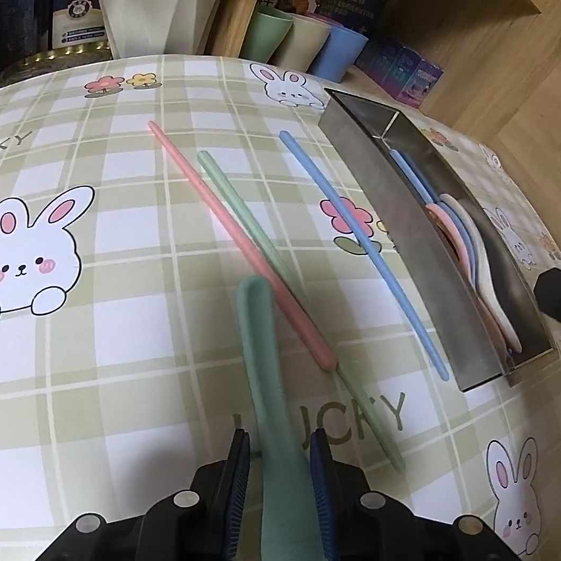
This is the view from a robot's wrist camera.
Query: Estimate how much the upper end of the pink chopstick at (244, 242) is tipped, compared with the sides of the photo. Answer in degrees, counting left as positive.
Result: 37
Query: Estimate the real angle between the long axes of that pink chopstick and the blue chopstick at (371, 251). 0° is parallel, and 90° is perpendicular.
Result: 8°.
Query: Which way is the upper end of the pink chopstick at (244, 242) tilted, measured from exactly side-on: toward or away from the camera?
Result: Away.
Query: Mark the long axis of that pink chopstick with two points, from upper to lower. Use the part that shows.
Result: (149, 121) and (335, 369)
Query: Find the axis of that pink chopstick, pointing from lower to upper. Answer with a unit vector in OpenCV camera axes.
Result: [-0.56, -0.76, 0.33]
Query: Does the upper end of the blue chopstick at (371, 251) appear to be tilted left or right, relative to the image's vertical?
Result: Left.
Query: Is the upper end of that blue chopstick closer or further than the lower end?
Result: Further.
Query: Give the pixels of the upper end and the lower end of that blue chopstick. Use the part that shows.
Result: (280, 132) and (447, 380)
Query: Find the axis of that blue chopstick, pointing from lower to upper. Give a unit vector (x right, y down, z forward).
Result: [-0.44, -0.81, 0.39]
